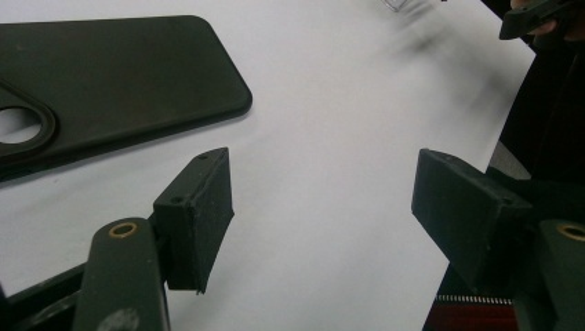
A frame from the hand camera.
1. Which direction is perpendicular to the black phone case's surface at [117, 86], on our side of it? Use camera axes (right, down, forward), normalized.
(0.41, -0.42, -0.81)
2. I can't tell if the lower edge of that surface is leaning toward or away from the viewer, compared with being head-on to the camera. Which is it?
toward
